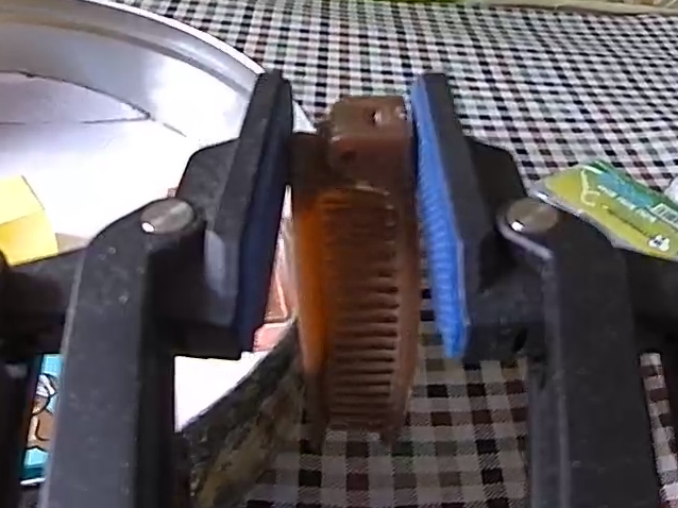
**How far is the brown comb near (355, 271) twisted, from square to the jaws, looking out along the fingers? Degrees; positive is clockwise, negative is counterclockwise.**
0

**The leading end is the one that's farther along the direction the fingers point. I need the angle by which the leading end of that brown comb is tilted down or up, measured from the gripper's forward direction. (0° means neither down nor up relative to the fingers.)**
58° up

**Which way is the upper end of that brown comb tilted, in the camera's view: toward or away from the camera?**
toward

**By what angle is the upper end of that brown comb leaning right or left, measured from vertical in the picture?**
0°

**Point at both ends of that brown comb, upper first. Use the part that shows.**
(356, 97) and (353, 442)

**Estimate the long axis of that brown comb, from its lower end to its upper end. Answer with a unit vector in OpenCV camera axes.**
[0.01, -0.98, -0.21]

